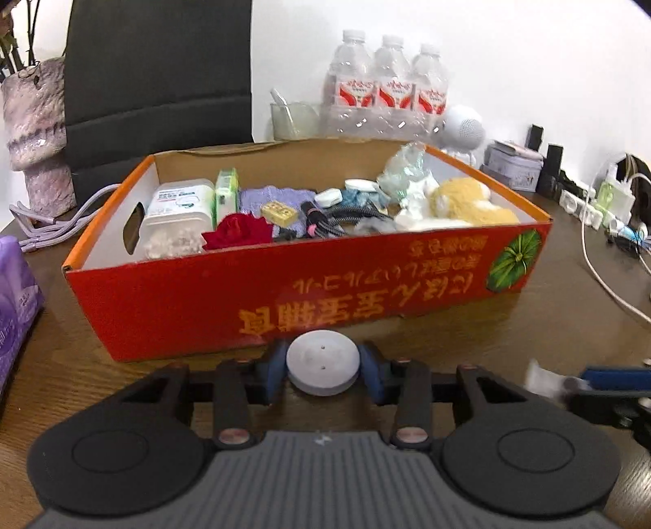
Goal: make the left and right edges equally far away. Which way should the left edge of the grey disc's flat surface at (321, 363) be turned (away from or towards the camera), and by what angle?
0°
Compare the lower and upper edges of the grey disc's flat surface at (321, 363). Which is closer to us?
lower
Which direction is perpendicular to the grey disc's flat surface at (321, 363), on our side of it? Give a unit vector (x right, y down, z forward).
x=0.02, y=-0.70, z=-0.72
